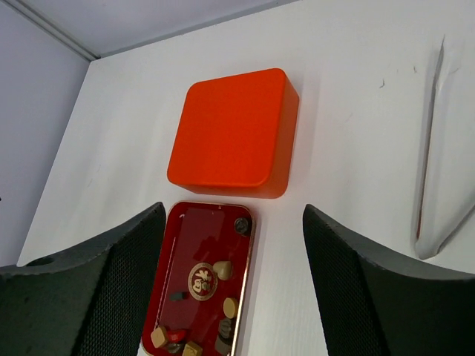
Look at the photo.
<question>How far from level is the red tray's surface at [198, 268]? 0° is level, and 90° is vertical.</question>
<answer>1 degree</answer>
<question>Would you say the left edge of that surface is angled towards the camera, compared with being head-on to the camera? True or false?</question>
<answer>False</answer>
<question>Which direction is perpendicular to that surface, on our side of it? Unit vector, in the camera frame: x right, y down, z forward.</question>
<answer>x=-0.48, y=-0.30, z=-0.82</answer>
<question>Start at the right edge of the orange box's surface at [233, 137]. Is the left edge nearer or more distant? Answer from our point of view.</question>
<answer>More distant</answer>
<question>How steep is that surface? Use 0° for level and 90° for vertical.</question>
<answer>1 degree</answer>
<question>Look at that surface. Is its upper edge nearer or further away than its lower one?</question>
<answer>Further away</answer>
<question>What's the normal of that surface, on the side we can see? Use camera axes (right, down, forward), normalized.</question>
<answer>x=-0.48, y=-0.31, z=-0.82</answer>
